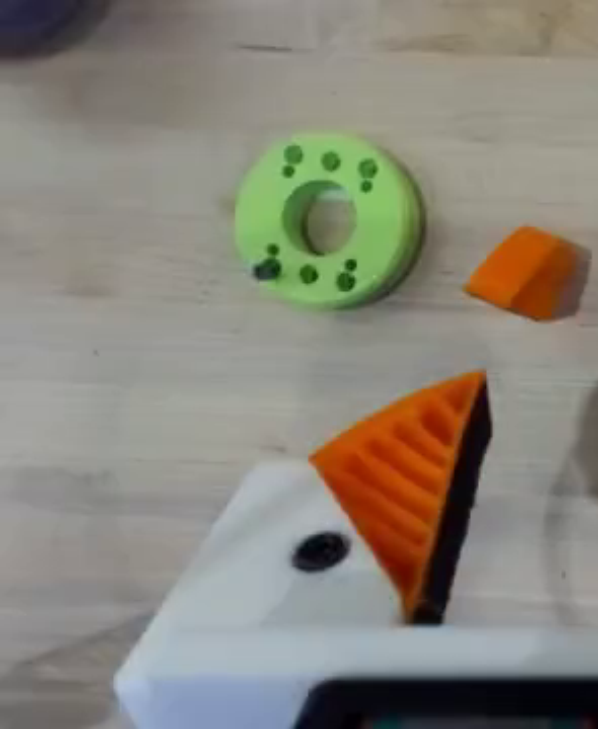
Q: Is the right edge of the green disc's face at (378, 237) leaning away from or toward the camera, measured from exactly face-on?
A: toward
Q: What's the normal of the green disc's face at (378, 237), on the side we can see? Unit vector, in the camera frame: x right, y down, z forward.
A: [-0.47, 0.00, -0.88]
